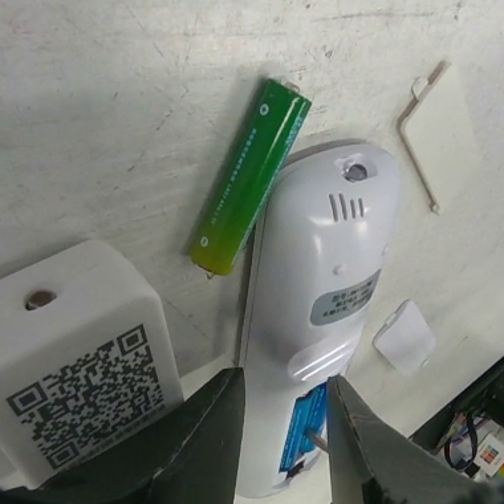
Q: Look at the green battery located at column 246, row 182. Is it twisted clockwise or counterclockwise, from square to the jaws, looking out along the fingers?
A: clockwise
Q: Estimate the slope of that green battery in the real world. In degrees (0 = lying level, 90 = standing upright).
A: 1 degree
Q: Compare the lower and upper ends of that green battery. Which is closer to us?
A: upper
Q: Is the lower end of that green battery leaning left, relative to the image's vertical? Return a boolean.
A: true
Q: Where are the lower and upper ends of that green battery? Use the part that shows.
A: column 204, row 269 and column 291, row 90
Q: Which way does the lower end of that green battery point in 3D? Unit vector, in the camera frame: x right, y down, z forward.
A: (-0.45, 0.86, 0.26)
